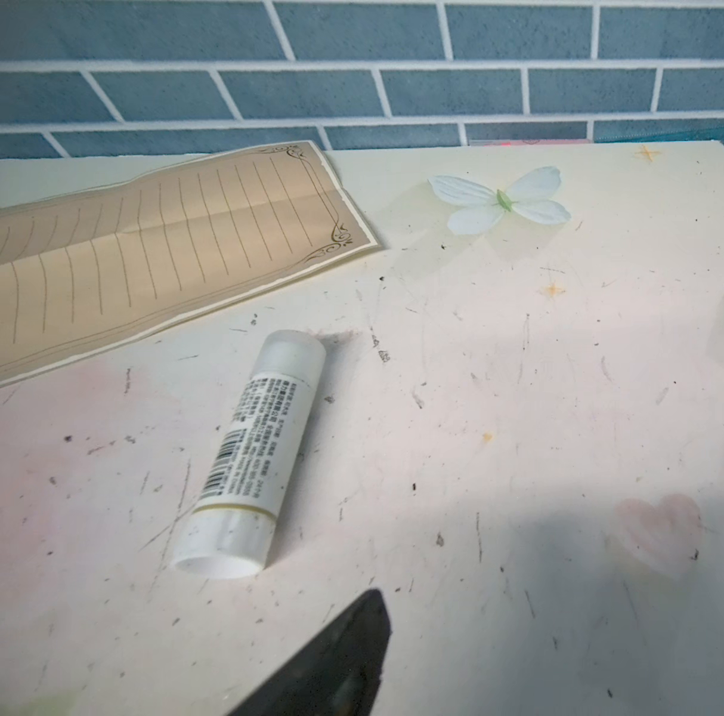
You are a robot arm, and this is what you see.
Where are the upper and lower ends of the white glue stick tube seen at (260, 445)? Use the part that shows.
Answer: (300, 332) and (213, 577)
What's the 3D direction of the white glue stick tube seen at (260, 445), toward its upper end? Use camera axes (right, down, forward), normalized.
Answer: x=0.17, y=-0.76, z=0.63
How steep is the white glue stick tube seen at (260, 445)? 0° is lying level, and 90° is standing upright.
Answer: 0 degrees
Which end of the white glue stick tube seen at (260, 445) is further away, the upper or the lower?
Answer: the upper end
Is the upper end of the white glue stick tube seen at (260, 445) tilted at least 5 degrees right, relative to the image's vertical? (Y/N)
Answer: Y
